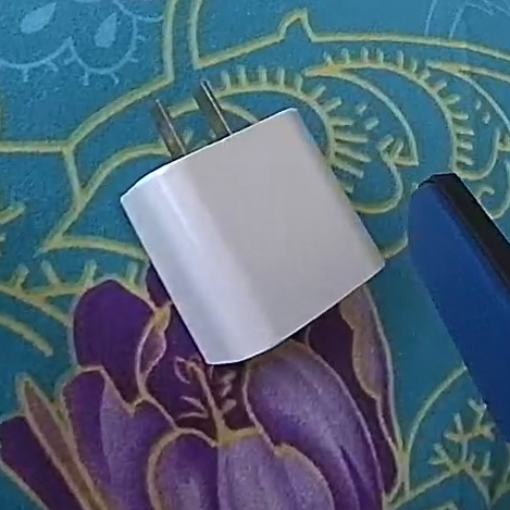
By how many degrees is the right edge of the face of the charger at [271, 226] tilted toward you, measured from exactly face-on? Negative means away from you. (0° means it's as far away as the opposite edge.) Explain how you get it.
Normal (right, down, forward): (0.43, -0.20, -0.88)
Result: -27

